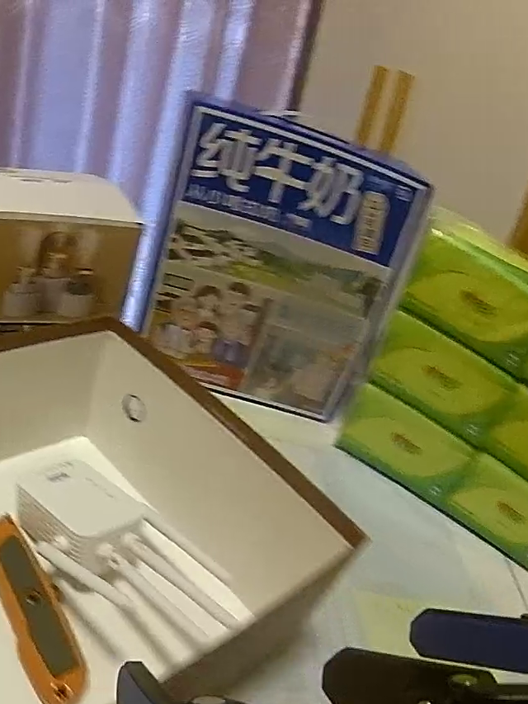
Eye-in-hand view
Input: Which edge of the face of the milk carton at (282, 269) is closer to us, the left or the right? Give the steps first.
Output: Normal (right, down, forward): (0.12, 0.49, -0.86)
Result: The left edge
